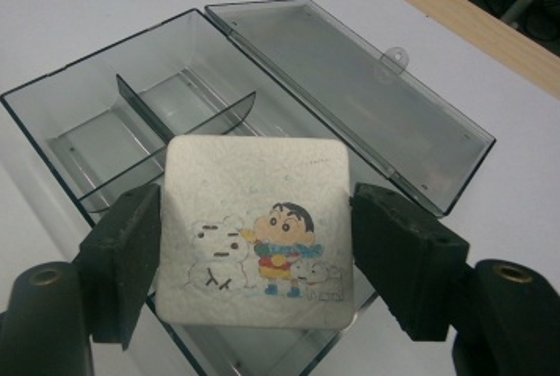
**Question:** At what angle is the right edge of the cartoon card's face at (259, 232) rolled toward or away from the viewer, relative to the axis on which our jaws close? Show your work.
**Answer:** Normal (right, down, forward): x=0.10, y=-0.26, z=-0.96
Line between the fingertips: x=0.99, y=0.01, z=0.16
Result: toward the viewer by 3°

